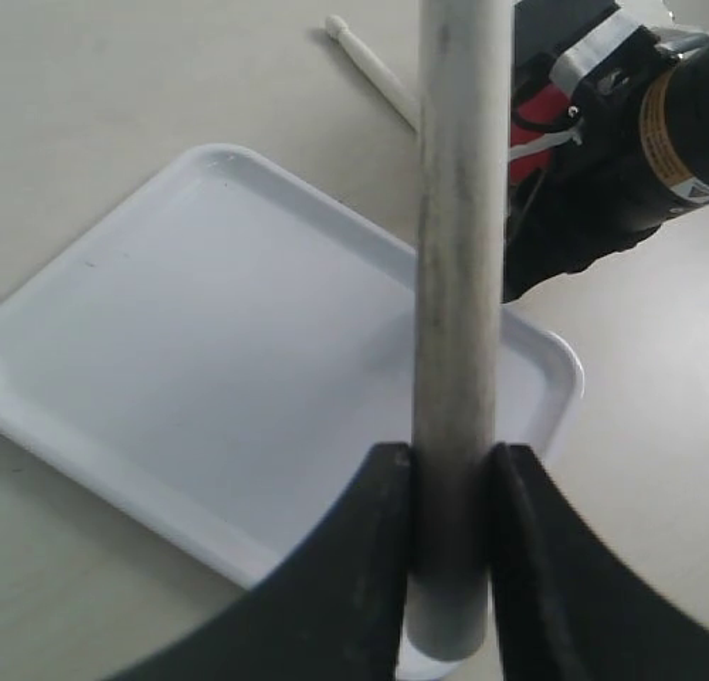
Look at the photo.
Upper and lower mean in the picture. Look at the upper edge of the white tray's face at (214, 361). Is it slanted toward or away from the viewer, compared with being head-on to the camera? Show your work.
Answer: Normal (right, down, forward): x=0.13, y=-0.47, z=-0.87
Result: Away.
